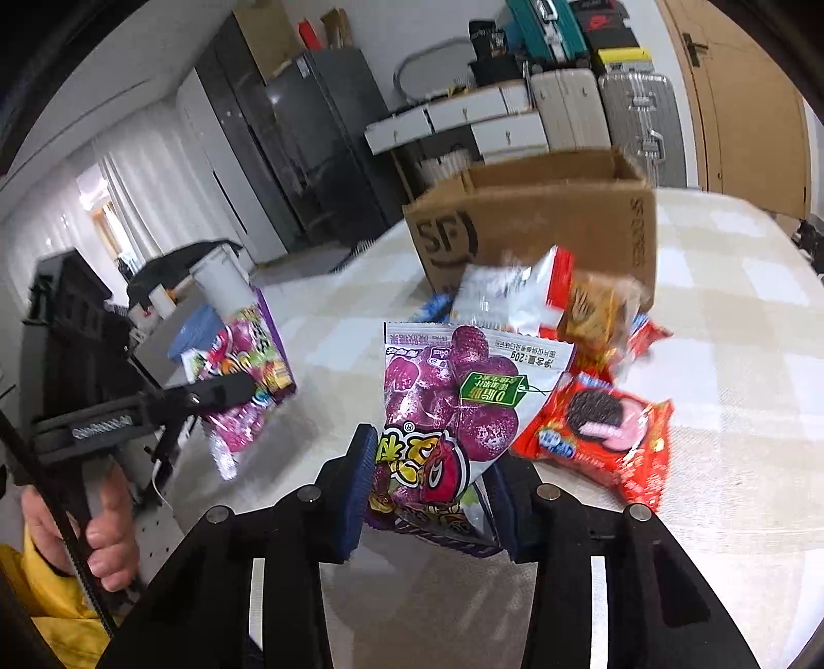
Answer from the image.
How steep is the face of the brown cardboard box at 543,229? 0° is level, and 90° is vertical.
90 deg.
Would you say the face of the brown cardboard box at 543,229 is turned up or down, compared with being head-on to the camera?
Down.
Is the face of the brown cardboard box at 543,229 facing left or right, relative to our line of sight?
Left.
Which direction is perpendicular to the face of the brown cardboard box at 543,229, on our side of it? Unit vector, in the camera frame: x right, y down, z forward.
(-0.44, 0.67, -0.60)
